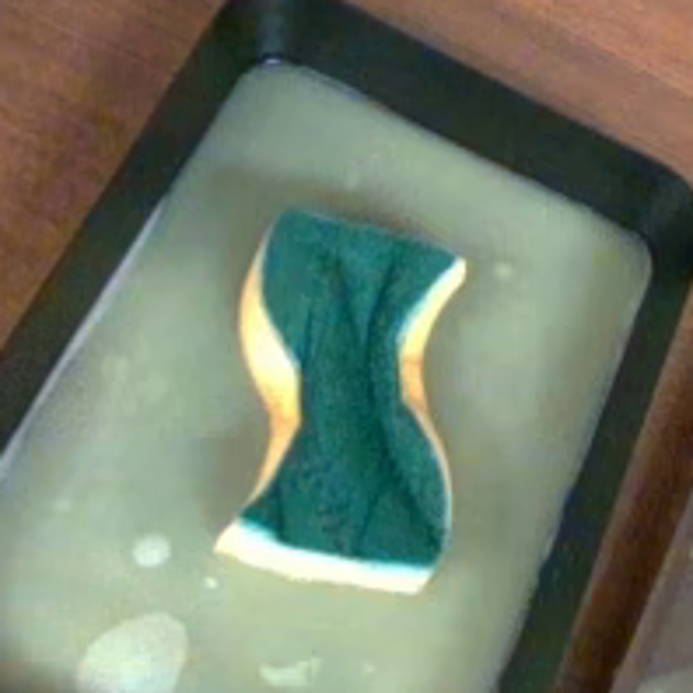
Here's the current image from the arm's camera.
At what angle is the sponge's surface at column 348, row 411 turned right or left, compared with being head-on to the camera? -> 6 degrees right.
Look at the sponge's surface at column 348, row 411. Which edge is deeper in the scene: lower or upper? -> Upper.
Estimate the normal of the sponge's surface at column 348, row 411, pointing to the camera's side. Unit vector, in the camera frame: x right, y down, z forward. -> (0.10, -0.33, -0.94)
